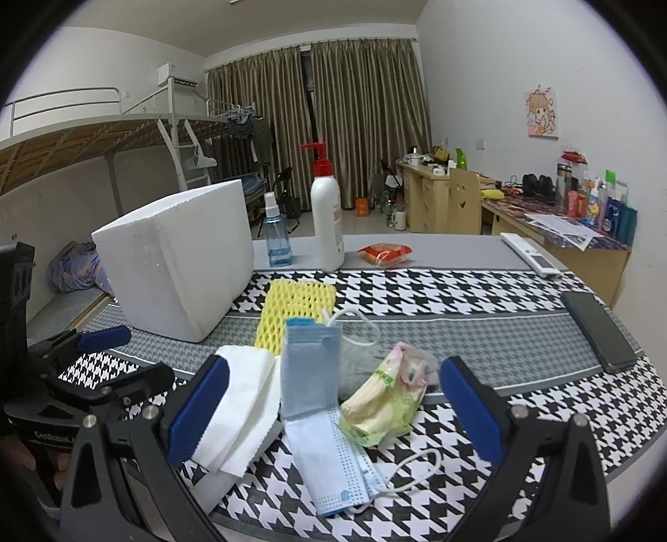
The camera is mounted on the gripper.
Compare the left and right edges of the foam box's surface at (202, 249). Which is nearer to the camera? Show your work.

Normal (right, down, forward): [0.98, 0.03, -0.21]
Result: The left edge.

